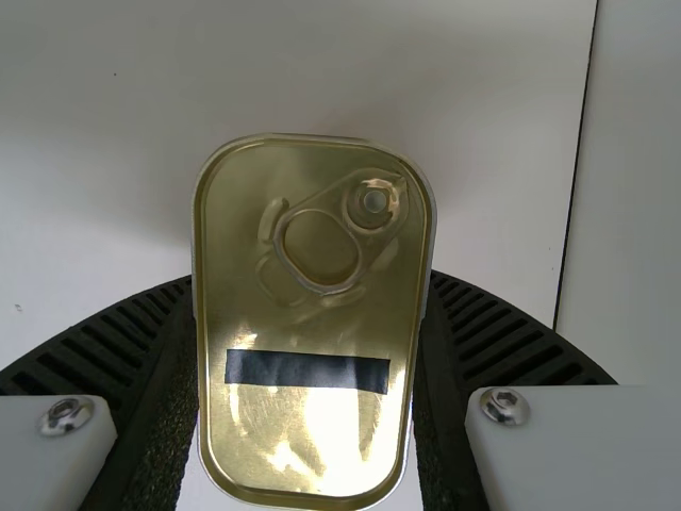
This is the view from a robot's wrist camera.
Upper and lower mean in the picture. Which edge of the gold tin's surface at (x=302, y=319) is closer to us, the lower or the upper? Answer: the upper edge
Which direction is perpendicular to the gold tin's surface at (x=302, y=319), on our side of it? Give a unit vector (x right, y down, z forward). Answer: [0.00, 0.15, -0.99]
